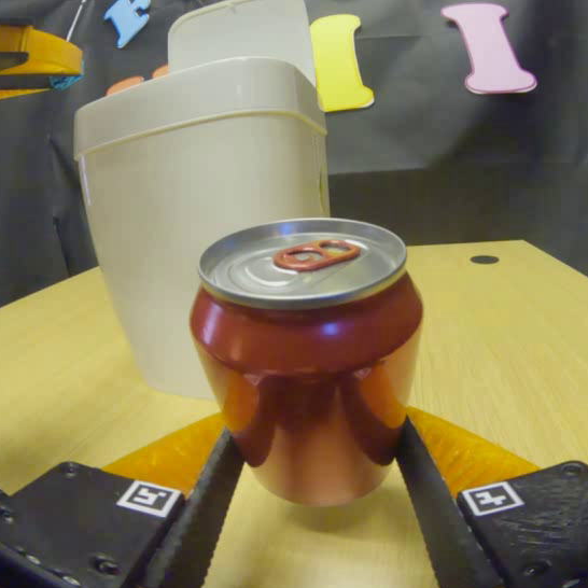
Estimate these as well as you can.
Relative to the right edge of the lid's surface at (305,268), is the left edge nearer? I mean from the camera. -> Nope
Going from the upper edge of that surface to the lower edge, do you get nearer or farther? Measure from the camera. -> Nearer
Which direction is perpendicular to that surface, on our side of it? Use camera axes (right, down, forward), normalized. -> (-0.10, -0.83, -0.55)
